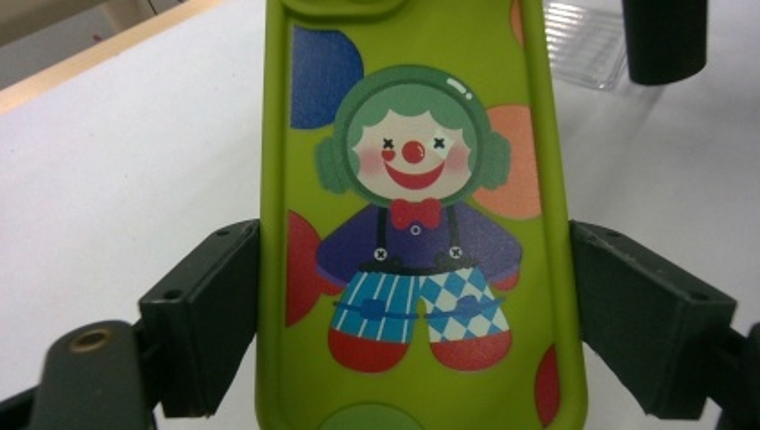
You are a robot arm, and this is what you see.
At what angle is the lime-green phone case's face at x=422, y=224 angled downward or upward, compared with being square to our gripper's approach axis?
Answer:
Upward by 27 deg
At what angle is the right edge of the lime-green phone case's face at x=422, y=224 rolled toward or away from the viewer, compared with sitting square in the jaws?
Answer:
Toward the viewer by 1 deg
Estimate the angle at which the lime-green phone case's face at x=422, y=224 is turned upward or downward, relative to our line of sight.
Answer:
Upward by 9 deg
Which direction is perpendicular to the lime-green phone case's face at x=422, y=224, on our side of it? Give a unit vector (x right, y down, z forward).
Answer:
[-0.01, -0.17, -0.98]
